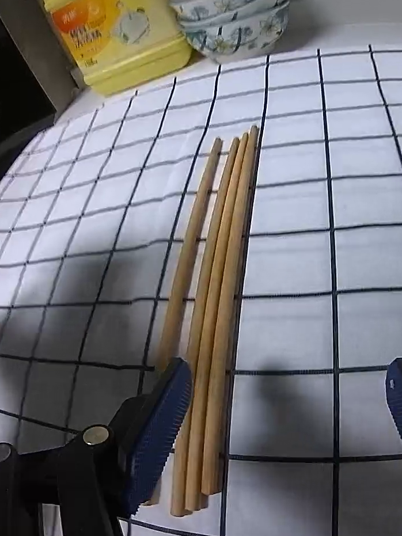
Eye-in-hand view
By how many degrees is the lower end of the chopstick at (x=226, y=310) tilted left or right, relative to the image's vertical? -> 7 degrees left.
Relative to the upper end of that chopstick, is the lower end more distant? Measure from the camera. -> No.
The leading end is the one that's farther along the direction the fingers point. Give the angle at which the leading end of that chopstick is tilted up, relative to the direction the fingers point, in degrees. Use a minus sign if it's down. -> 45
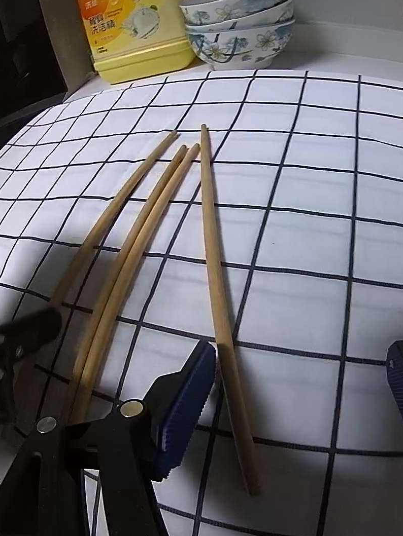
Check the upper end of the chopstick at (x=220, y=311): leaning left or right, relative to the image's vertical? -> Left.
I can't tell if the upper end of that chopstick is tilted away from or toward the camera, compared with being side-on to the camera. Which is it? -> Away from the camera.
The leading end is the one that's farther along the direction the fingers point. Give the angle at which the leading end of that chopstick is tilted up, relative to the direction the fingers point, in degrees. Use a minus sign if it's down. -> 44
